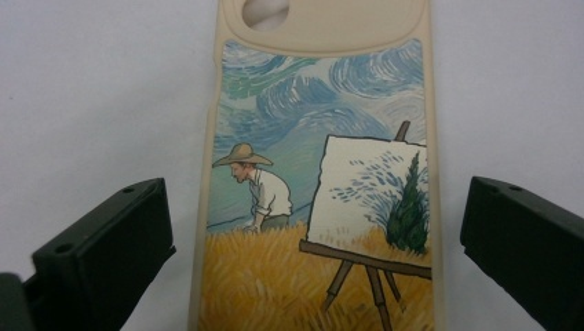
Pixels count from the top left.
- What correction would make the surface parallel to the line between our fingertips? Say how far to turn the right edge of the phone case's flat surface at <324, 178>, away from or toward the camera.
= Turn it 2° away from the camera.
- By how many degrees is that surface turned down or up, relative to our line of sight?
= 10° up.
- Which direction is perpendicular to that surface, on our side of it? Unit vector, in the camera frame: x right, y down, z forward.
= x=-0.04, y=-0.22, z=-0.98
